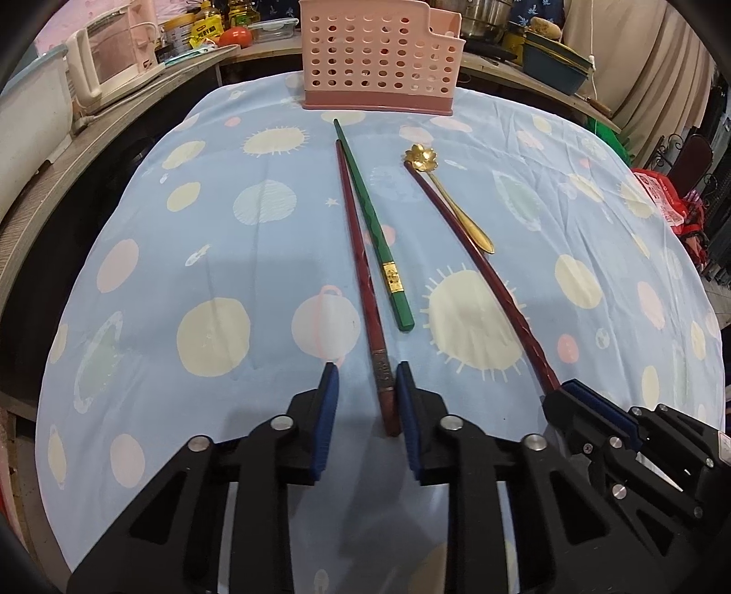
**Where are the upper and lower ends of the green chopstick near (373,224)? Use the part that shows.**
(335,119) and (408,331)

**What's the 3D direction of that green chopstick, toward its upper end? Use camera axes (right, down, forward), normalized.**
(-0.22, -0.84, 0.50)

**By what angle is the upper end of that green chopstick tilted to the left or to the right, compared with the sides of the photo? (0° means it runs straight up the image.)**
19 deg to the left

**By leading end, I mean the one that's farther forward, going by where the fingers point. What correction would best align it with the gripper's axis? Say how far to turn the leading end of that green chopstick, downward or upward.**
turn it 44 deg downward

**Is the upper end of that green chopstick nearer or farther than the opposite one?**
farther

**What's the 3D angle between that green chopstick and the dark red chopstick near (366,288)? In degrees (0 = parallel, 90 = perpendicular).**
3 deg

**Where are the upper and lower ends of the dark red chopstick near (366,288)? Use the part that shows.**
(337,140) and (394,436)

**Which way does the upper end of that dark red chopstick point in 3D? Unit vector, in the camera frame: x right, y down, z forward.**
(-0.16, -0.85, 0.50)

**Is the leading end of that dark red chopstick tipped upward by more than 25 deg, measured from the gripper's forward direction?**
yes

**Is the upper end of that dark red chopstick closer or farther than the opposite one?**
farther

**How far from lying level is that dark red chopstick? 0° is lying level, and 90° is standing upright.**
1 deg

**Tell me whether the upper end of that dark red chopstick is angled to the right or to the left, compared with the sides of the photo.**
to the left

